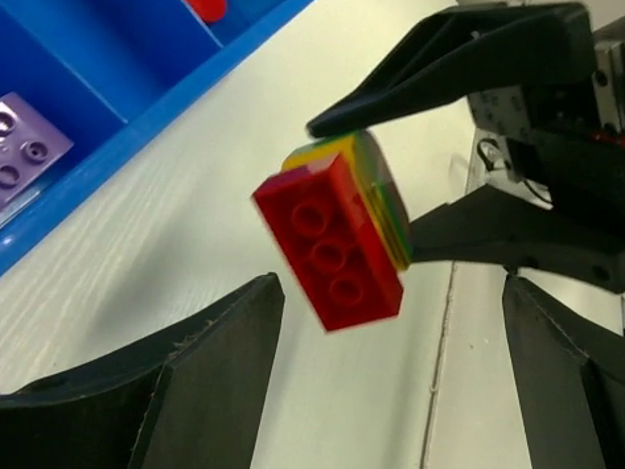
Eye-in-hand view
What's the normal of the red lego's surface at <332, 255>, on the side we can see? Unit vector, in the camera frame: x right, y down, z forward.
(-0.28, 0.46, -0.84)
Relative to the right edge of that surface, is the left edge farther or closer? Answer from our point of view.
farther
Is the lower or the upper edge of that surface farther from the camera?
lower
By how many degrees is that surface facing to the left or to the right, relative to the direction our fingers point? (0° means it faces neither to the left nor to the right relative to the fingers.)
7° left
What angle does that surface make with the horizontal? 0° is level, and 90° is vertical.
71°
